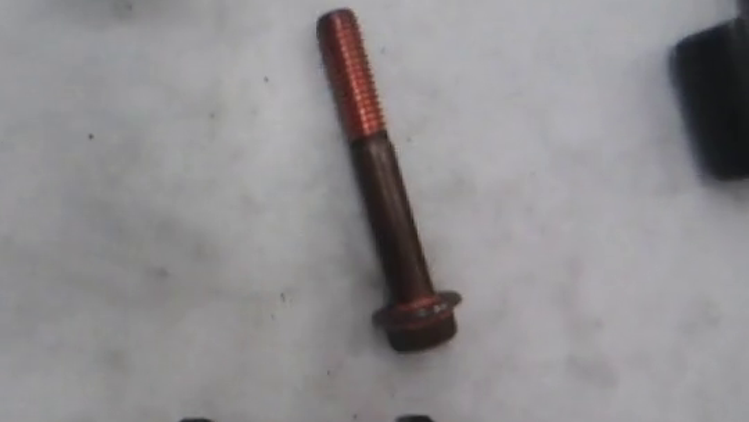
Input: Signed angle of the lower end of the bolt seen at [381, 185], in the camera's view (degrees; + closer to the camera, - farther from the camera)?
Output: 2
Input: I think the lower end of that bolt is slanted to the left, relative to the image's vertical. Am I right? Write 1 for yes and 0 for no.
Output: 0
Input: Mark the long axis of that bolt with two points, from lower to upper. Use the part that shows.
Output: [427, 349] and [332, 11]
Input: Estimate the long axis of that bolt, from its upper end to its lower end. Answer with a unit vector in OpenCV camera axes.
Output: (0.28, 0.96, -0.01)
